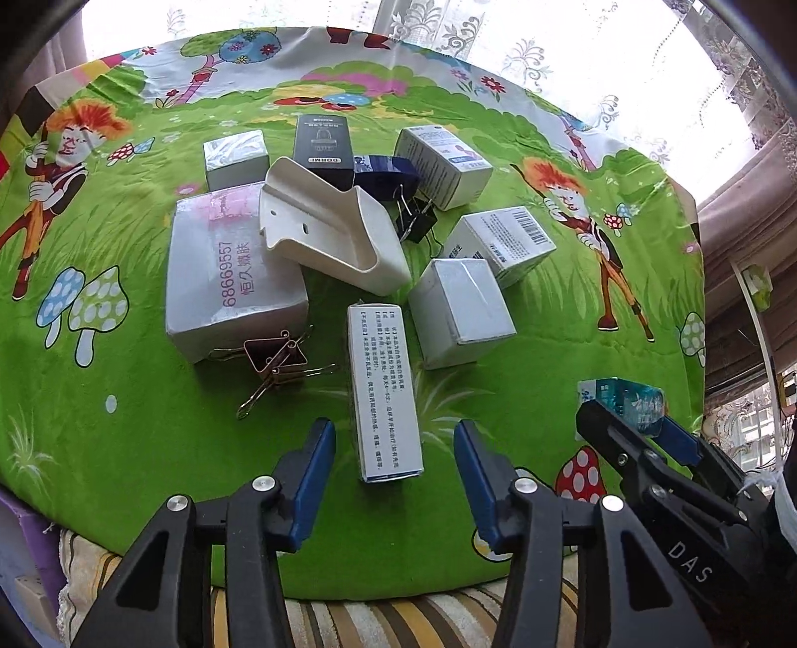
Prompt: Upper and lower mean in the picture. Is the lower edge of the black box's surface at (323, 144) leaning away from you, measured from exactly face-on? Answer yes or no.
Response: No.

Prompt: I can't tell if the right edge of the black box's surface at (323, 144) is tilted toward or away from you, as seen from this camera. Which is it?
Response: Away.

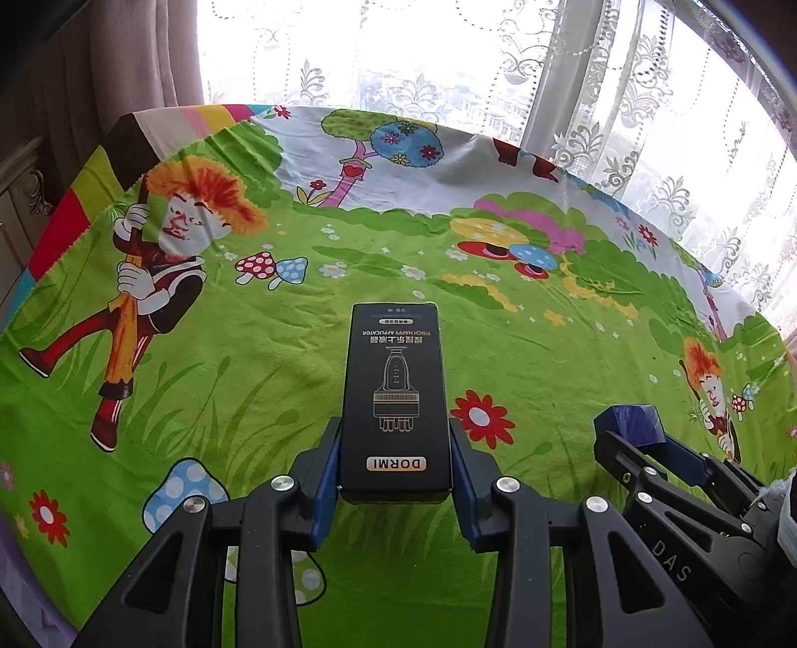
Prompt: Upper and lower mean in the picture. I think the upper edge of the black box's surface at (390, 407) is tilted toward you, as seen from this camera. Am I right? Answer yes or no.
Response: No.

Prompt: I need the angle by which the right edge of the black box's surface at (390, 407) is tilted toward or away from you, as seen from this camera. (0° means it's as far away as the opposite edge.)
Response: 0°.

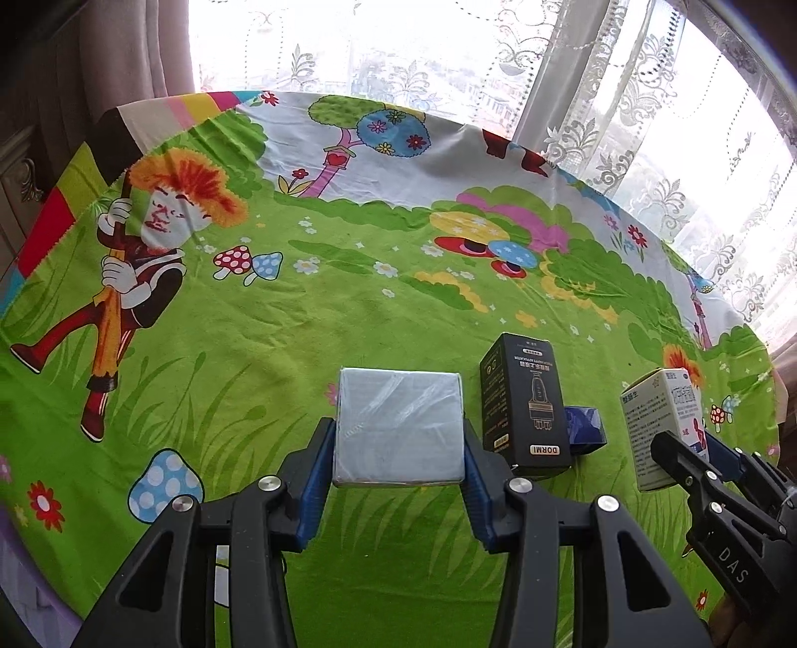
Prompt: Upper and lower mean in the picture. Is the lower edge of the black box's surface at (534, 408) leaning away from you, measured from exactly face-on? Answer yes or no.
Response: No.

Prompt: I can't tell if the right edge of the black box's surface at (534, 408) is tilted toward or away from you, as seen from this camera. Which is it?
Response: Away.

